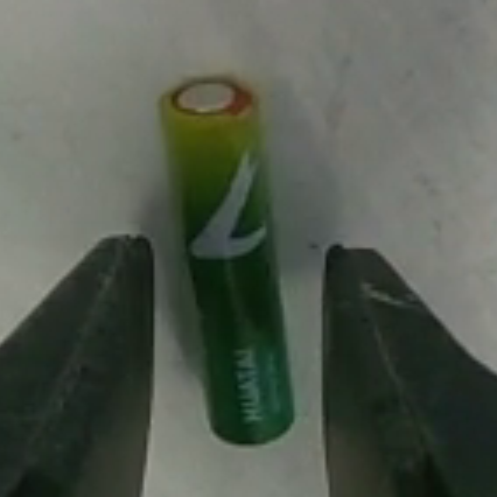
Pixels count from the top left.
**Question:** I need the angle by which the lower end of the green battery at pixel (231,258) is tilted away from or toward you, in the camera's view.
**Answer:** Away from me by 32°.

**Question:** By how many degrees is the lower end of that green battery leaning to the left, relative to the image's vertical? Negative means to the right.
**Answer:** -9

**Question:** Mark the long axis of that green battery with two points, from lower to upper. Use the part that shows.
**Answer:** (259,443) and (204,77)

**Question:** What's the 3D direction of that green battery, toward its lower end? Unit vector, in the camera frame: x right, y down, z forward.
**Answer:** (0.12, 0.85, 0.52)

